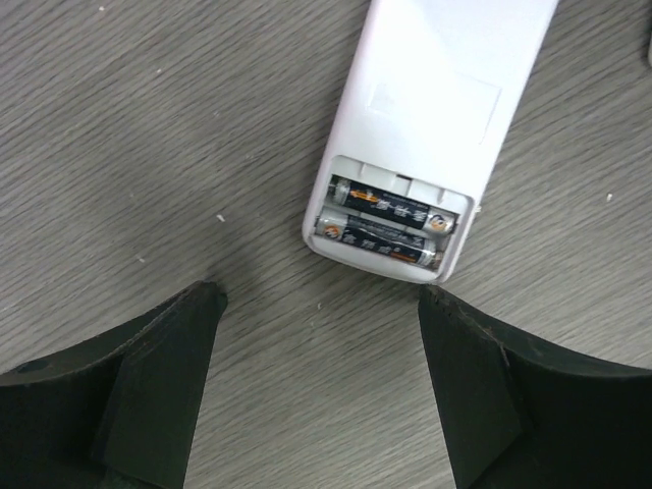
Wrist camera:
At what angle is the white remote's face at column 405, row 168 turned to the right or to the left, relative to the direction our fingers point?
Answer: To the left by 4 degrees.
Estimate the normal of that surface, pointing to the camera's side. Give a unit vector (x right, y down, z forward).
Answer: [-0.05, 0.23, -0.97]
